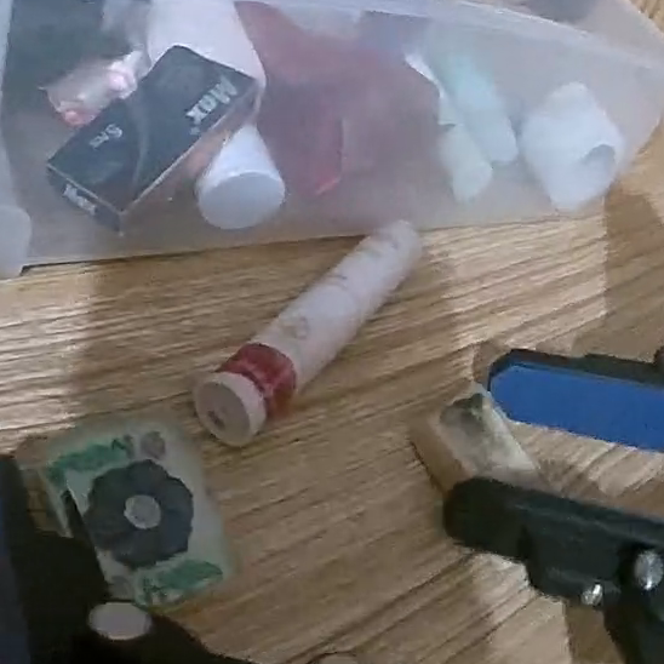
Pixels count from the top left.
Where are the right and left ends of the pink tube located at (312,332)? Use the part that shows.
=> (413,227) and (206,430)
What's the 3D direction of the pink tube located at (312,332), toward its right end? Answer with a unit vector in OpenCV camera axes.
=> (0.48, -0.46, 0.75)
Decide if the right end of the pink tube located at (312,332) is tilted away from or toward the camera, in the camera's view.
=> away
